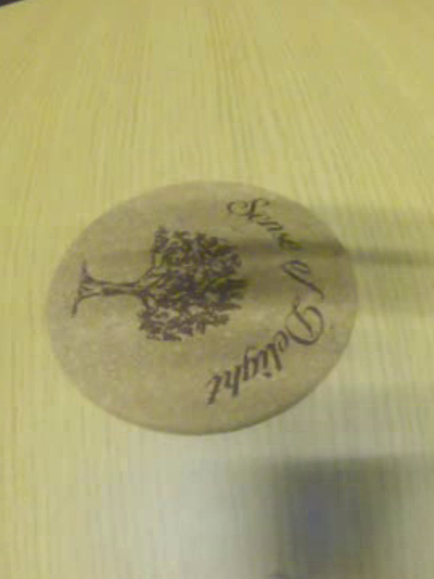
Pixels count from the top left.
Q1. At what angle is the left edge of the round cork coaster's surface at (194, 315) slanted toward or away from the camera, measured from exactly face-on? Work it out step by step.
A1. Normal (right, down, forward): [-0.08, -0.46, -0.88]
Result: Away from the camera by 8°

